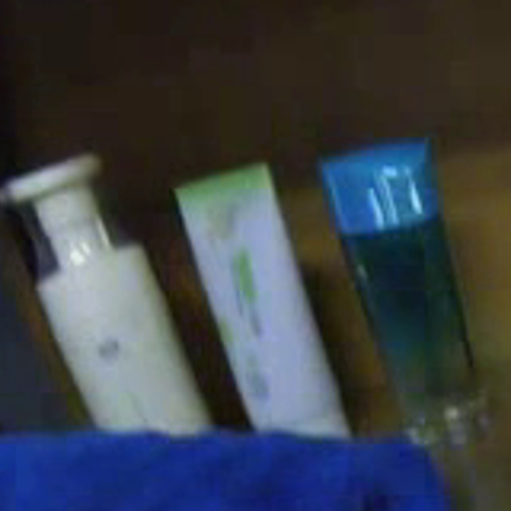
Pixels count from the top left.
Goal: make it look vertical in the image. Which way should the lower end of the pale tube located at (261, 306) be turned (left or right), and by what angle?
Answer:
Turn it left by 19 deg.
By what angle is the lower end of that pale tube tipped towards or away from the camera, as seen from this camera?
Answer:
Away from the camera by 6 deg.
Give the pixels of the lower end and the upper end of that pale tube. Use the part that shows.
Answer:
(312, 444) and (216, 172)
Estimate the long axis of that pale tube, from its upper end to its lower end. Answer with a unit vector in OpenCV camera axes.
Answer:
x=0.32, y=0.95, z=0.05
